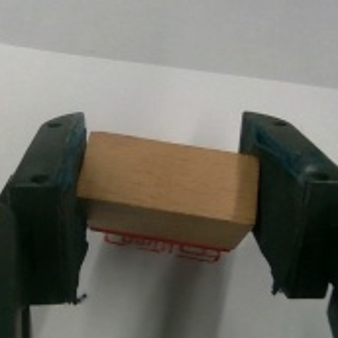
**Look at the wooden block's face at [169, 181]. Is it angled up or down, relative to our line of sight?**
up

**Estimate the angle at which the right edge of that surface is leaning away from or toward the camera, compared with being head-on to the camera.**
away by 7 degrees

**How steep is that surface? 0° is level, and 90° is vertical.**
3 degrees

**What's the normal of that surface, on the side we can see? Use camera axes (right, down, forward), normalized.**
(0.11, -0.41, -0.91)

